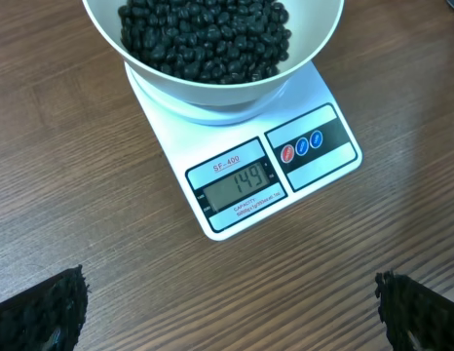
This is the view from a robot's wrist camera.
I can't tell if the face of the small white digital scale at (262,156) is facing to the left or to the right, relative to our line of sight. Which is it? To the right.
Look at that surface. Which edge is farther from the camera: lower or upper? The upper edge.
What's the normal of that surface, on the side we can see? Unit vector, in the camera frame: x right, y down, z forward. [0.11, -0.12, -0.99]
